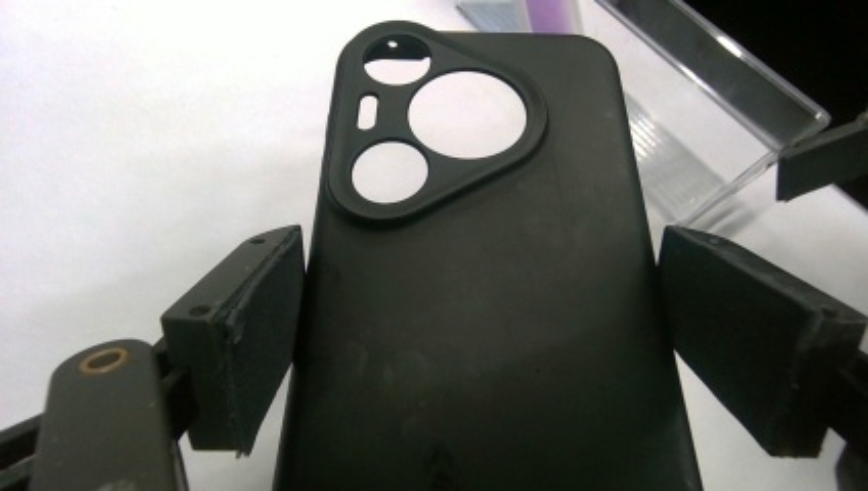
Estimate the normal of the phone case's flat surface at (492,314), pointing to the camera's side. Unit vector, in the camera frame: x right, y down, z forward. x=-0.01, y=-0.40, z=-0.91
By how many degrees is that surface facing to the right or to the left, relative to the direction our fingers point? to the left by 1 degree
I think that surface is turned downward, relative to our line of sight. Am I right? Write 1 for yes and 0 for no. 0
